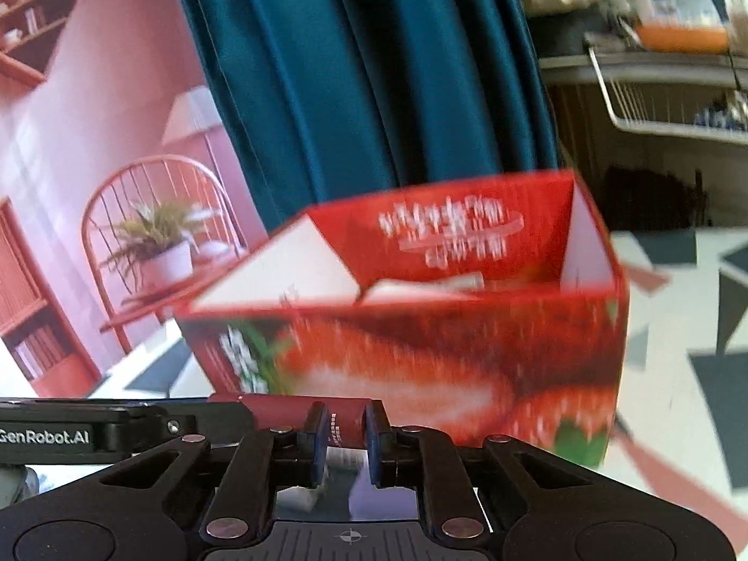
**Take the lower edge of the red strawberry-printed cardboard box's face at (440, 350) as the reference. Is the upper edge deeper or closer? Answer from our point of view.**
closer

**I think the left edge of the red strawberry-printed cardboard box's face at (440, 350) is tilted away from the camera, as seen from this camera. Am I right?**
yes

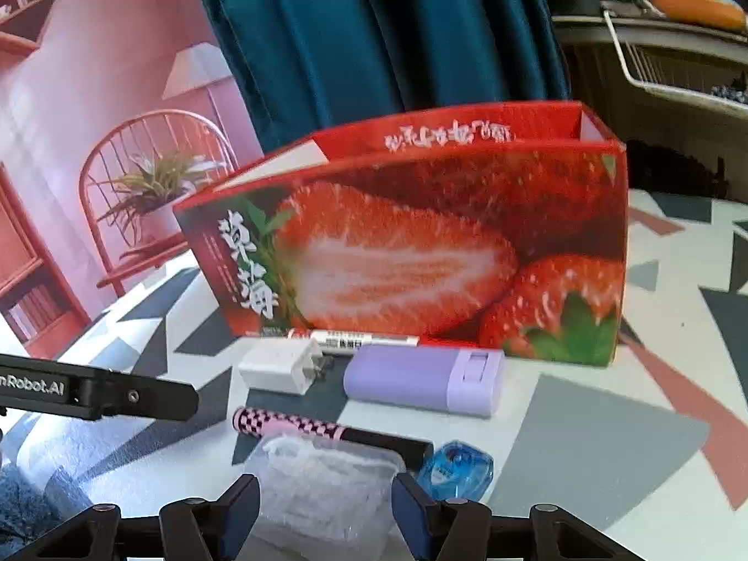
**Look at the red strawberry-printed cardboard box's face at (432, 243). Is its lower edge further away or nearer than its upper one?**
further away

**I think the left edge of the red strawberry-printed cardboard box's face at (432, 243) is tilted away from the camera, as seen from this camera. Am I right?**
yes

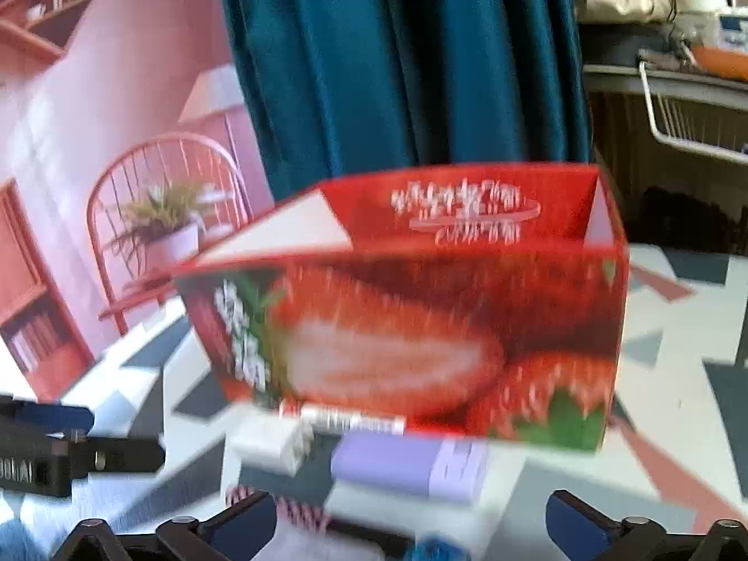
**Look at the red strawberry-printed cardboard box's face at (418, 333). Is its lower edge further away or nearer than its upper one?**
further away

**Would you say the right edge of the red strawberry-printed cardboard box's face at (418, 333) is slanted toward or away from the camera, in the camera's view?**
toward the camera

